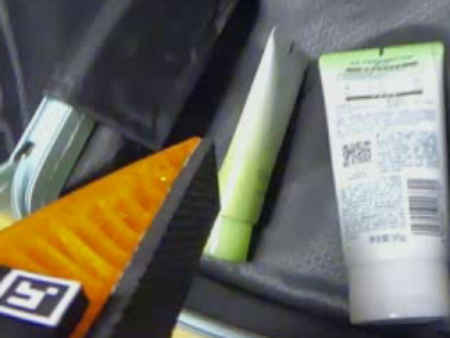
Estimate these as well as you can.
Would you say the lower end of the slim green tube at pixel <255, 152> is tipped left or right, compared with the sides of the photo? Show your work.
Ends: lower <225, 262>; upper <286, 40>
Result: Left.
